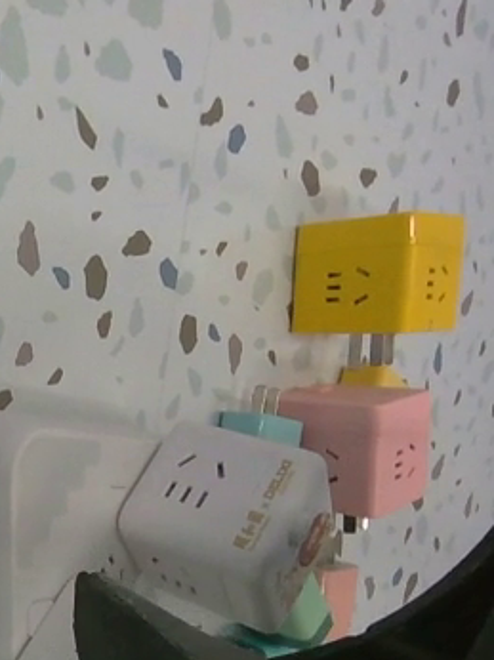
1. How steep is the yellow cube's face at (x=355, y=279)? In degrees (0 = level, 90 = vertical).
90 degrees
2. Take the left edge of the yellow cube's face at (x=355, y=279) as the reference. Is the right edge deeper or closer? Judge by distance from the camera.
Closer
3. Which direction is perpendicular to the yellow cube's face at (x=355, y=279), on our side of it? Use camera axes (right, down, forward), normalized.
x=-0.53, y=0.03, z=-0.85
